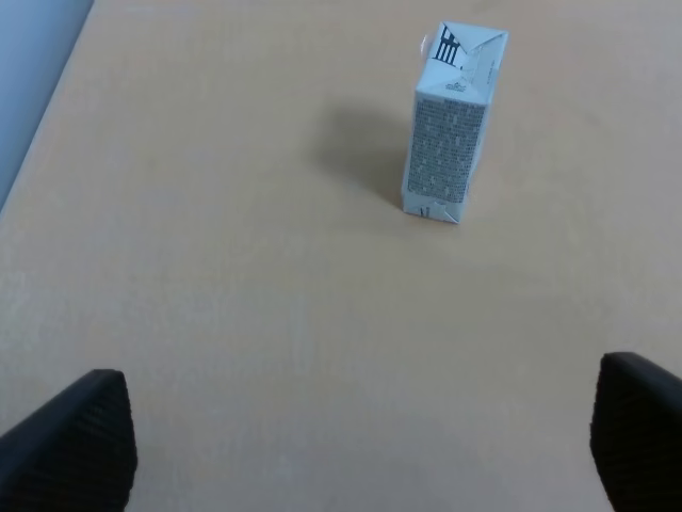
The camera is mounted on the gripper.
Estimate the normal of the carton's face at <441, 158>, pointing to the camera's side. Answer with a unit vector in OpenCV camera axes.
x=-0.31, y=0.79, z=-0.54
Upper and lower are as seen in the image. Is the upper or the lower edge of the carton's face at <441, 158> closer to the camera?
upper
